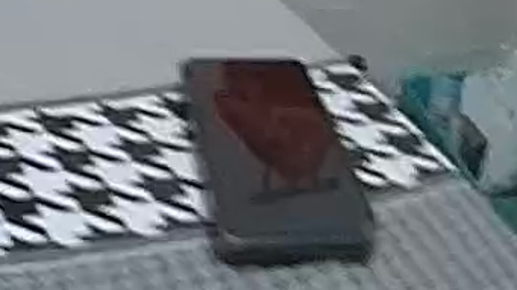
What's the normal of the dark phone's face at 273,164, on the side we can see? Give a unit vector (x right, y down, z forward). x=0.14, y=-0.83, z=-0.53
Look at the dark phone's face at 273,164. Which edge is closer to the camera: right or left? left
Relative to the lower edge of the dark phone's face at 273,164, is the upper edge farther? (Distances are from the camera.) yes
